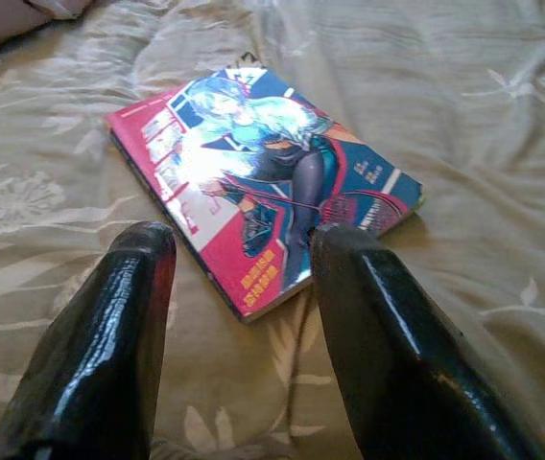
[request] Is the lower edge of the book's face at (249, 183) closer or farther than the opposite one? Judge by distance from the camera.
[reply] closer
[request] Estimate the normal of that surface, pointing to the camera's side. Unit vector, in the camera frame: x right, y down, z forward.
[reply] (0.01, -0.56, -0.83)
